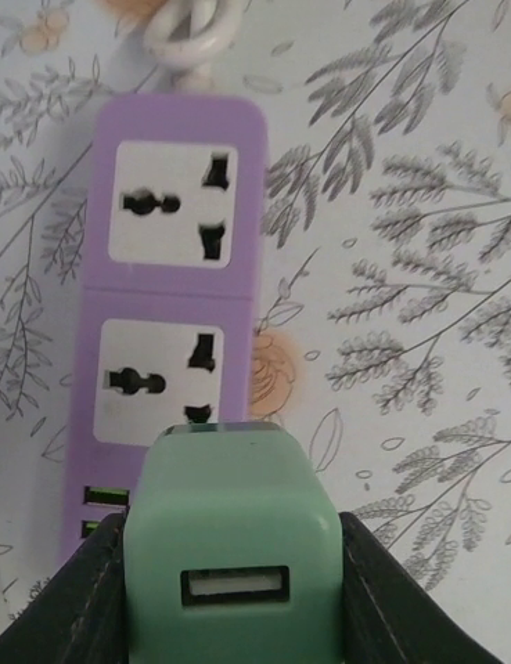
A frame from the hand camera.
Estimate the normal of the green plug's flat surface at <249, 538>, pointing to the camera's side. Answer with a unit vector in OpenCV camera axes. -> (0.09, 0.14, -0.99)
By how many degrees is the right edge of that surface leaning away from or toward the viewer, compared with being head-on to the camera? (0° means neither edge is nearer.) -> 5° away.
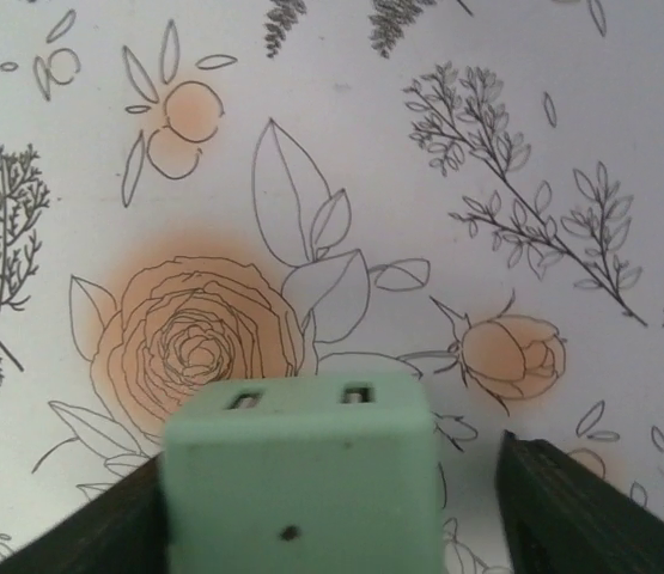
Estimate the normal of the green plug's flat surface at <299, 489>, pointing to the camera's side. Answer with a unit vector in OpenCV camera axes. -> (-0.11, 0.05, -0.99)
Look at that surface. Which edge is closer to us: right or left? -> Right.
